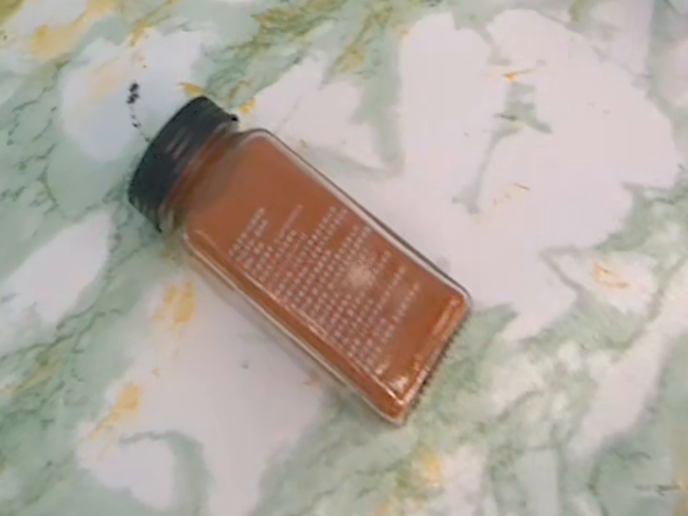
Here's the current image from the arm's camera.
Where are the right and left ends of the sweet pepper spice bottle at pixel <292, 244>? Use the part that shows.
<434, 372> and <162, 126>
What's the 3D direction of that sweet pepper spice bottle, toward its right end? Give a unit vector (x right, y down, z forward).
[0.78, 0.62, -0.11]
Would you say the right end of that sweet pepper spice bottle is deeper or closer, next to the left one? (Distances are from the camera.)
Closer
